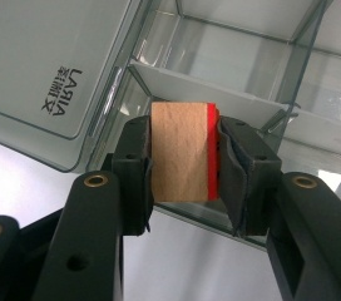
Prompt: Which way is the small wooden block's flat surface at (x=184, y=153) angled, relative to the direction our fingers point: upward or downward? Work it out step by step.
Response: Normal (right, down, forward): [0.02, -0.06, -1.00]
Fingers: [-0.02, -0.30, 0.95]
Result: up

